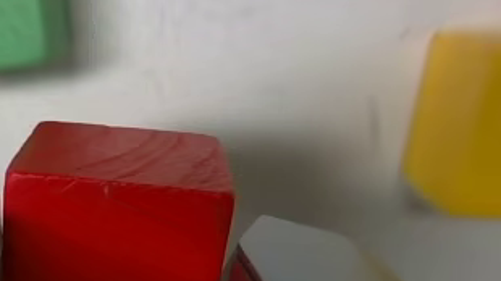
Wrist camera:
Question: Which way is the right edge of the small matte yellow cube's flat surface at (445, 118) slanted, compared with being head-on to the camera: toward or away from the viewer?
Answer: toward the viewer

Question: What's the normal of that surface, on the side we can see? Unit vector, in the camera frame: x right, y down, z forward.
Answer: (-0.99, -0.05, -0.13)

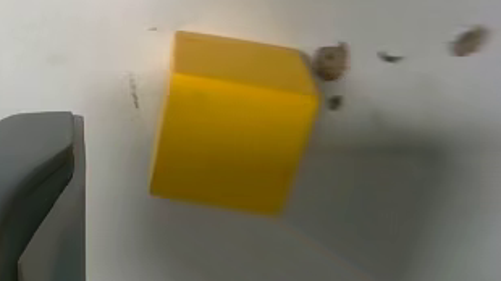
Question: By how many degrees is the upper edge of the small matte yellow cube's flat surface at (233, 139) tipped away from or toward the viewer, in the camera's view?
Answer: 27 degrees toward the viewer

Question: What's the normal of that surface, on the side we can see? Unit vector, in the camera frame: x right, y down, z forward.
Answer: (0.10, 0.45, -0.89)

